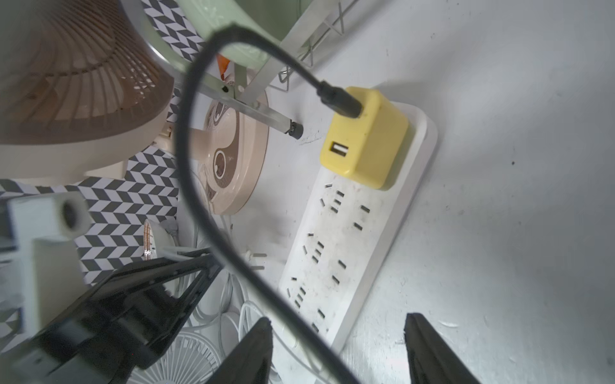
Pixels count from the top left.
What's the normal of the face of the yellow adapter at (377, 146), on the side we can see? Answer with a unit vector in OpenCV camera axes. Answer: [0.55, 0.39, -0.74]
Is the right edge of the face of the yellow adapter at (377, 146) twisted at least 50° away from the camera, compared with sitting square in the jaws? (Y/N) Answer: N
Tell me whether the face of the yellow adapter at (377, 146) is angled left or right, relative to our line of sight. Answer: right
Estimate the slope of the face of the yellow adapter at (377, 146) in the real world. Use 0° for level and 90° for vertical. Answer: 84°
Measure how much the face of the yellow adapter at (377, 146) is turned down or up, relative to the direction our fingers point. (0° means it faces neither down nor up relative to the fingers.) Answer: down by 3°
